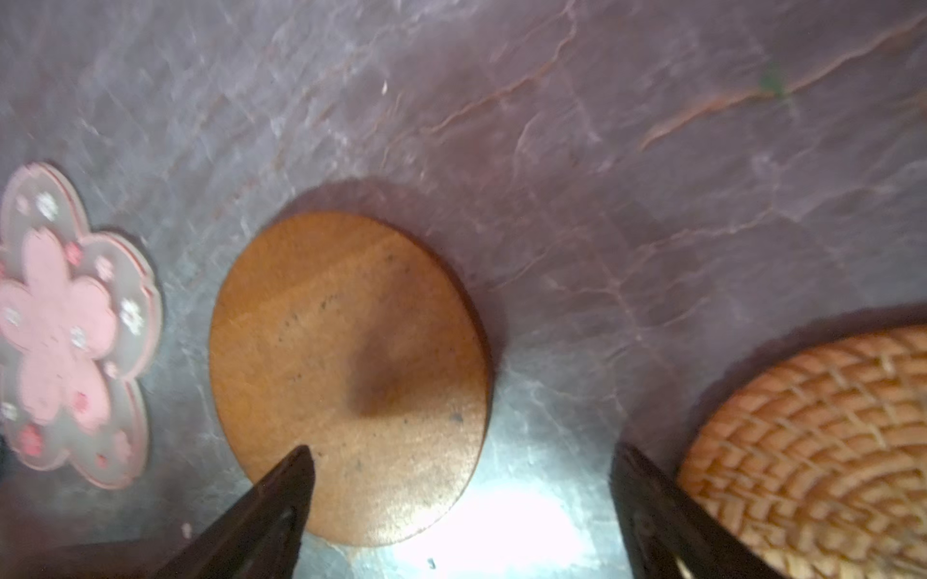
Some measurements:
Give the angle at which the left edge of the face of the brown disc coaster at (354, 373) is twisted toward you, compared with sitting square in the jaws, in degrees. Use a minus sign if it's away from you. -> -15
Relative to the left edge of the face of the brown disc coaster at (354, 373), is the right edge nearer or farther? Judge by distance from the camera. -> nearer
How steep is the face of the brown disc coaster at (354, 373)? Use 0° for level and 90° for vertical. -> 2°
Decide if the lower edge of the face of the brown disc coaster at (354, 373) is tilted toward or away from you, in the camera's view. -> away
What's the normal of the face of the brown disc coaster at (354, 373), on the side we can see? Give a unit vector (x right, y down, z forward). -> [-0.24, 0.09, -0.97]
